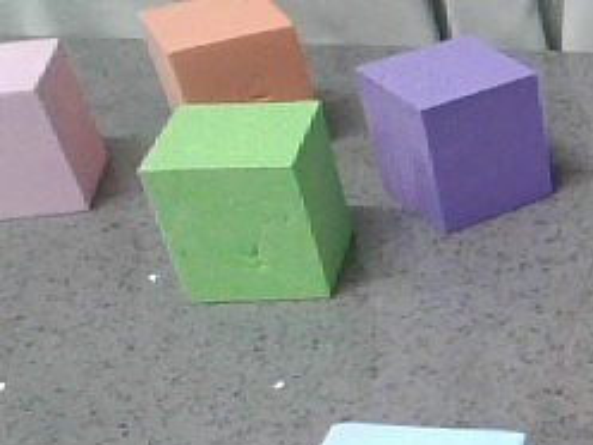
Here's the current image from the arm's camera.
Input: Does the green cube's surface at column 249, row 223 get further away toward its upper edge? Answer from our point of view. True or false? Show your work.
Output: Normal (right, down, forward): x=-0.21, y=0.51, z=-0.84
Result: false
